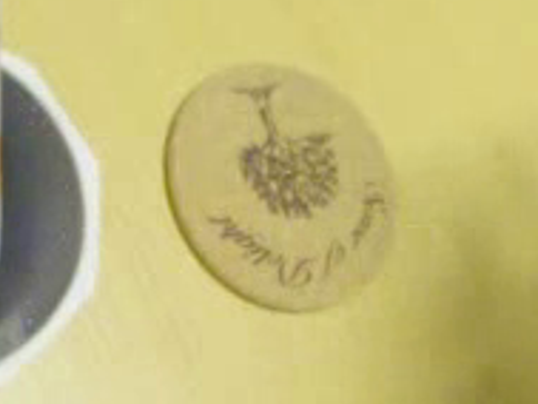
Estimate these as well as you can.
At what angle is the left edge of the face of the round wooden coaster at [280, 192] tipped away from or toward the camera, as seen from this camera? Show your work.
Normal (right, down, forward): x=0.52, y=-0.31, z=-0.79
Result: toward by 34°
